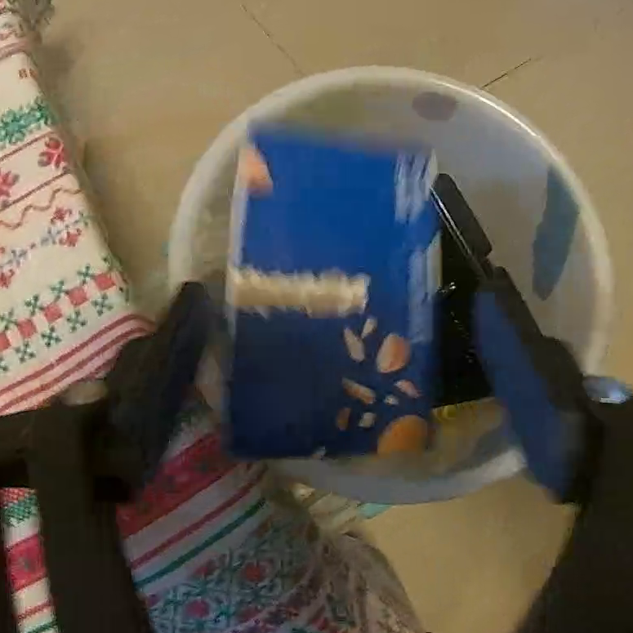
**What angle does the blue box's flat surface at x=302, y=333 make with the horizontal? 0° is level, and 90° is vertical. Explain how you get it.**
Normal (right, down, forward): (0.20, 0.00, -0.98)
Up: (0.16, -0.23, -0.96)
Result: 13 deg

